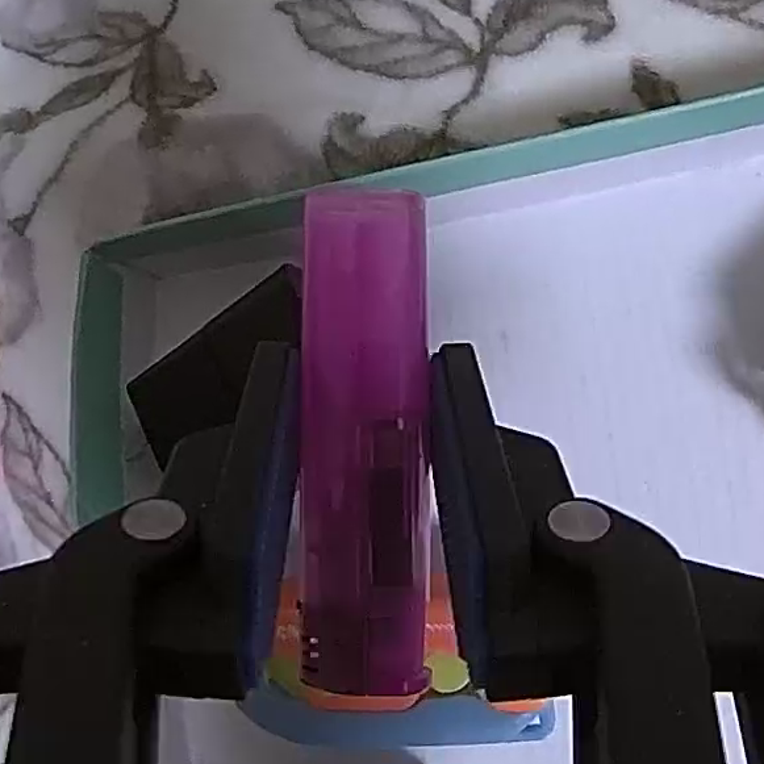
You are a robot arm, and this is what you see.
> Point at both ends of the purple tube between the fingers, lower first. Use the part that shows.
(357, 695) and (369, 190)
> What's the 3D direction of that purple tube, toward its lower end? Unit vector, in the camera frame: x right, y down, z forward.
[-0.02, 1.00, 0.09]
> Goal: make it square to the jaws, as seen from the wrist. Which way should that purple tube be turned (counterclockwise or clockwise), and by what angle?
turn it 1 deg counterclockwise
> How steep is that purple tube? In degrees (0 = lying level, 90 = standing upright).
10 deg
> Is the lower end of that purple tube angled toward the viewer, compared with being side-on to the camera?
no
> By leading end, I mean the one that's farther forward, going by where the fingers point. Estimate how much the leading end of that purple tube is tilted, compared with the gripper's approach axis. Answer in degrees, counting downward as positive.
-64
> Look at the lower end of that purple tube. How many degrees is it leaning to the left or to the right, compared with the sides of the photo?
1 deg to the left
